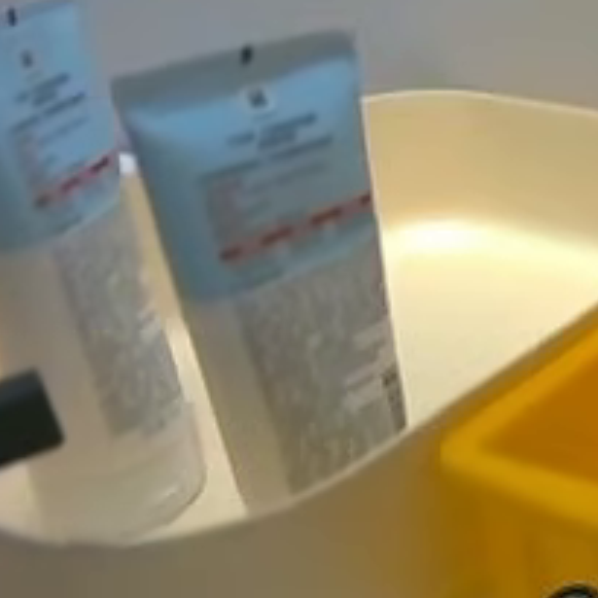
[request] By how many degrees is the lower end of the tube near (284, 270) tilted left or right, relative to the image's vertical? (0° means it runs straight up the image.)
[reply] right by 12°
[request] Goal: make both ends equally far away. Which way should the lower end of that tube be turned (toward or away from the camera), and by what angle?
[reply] turn it toward the camera by 13°
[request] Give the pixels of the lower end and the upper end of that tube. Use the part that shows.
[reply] (332, 492) and (234, 40)
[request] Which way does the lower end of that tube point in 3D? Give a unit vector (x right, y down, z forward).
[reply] x=0.19, y=0.95, z=0.23
